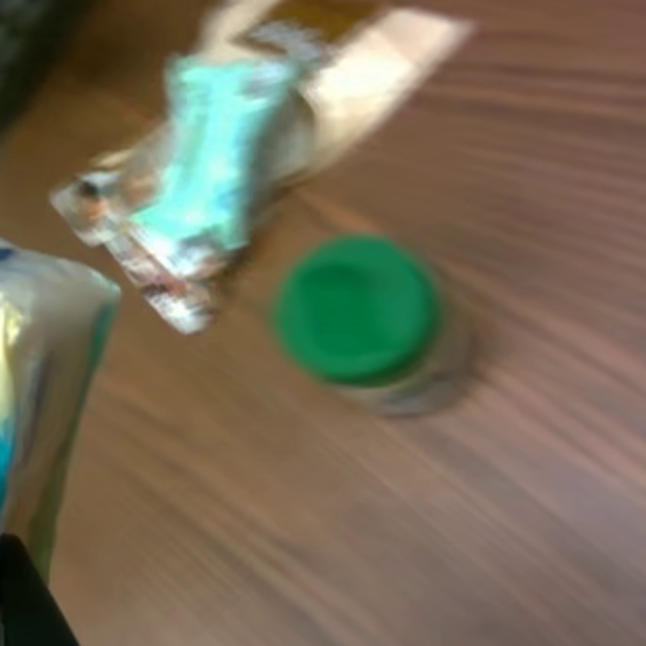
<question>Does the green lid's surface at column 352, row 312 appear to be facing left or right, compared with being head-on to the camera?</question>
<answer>left</answer>
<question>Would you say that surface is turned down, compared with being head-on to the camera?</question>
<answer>no</answer>
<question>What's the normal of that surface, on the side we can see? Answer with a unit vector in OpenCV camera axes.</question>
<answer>(-0.35, -0.28, -0.89)</answer>
